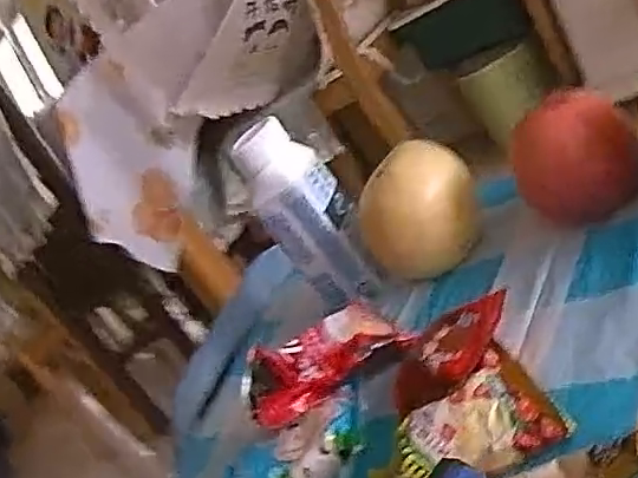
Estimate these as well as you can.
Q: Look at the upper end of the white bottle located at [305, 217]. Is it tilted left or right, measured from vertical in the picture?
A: Left
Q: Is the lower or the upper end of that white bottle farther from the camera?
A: Lower
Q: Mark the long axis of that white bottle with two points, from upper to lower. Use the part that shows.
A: [255, 124] and [360, 306]
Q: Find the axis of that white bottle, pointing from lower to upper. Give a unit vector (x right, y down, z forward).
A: [-0.53, -0.81, -0.24]
